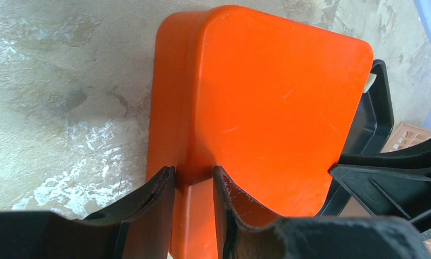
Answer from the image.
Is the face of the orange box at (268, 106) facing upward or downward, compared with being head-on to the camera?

down

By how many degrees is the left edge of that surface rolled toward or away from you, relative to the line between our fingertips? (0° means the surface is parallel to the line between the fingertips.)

31° toward

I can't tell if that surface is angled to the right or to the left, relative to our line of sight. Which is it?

right

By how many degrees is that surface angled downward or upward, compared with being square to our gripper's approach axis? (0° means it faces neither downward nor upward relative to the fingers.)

25° up

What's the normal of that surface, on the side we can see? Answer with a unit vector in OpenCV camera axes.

[0.54, 0.33, -0.77]

